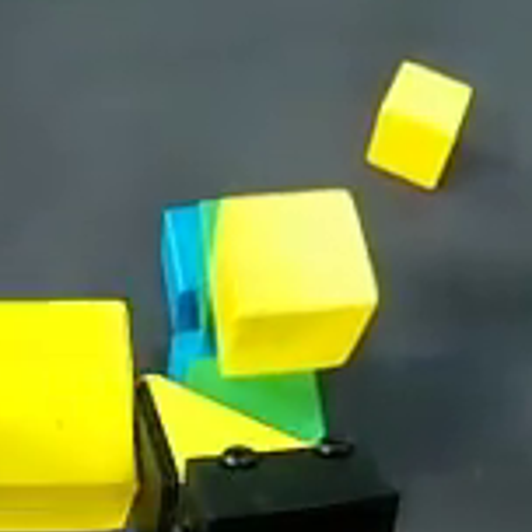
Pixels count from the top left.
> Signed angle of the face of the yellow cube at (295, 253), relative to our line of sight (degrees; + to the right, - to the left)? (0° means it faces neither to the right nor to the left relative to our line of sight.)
11
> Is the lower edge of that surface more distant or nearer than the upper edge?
Nearer
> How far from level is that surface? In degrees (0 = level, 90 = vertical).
1°
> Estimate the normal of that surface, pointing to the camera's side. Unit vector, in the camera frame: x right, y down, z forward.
(0.13, -0.52, -0.84)
